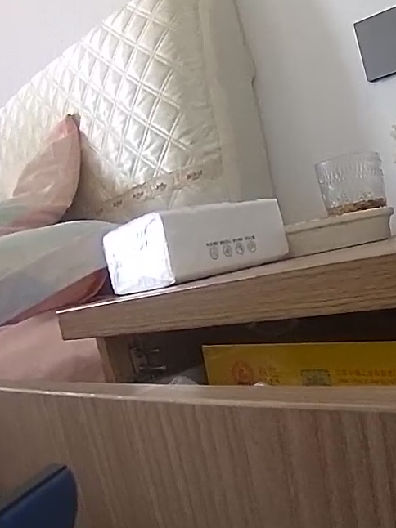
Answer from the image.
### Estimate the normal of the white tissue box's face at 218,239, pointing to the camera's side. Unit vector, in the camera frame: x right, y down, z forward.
(0.60, -0.22, -0.77)

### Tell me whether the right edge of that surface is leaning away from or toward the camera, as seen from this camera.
Away.

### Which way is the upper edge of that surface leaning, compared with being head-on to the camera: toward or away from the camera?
Away.

